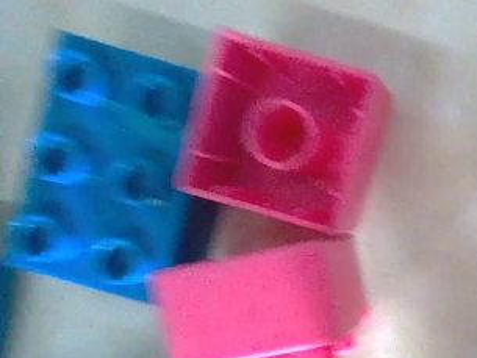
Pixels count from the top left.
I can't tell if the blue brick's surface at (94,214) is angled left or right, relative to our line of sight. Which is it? left
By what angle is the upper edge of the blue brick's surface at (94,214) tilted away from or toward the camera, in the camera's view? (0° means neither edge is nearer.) 0 degrees
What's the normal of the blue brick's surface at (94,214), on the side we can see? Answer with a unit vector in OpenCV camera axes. [-0.36, -0.06, -0.93]
